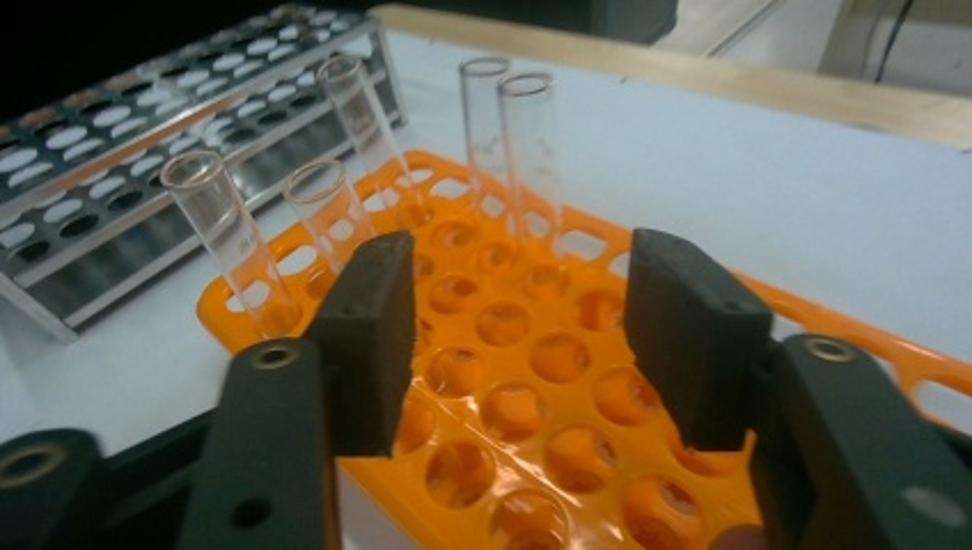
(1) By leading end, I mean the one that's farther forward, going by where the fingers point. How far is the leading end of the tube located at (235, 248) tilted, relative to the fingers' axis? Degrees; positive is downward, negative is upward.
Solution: 57
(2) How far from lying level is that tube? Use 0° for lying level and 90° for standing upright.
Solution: 82°.
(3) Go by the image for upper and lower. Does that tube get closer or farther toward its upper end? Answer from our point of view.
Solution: Closer.
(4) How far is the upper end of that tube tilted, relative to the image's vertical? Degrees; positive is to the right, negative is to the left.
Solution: -30
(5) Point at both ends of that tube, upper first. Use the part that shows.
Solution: (181, 154) and (285, 334)
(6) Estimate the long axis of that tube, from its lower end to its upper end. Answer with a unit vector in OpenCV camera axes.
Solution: x=-0.01, y=-0.64, z=-0.77
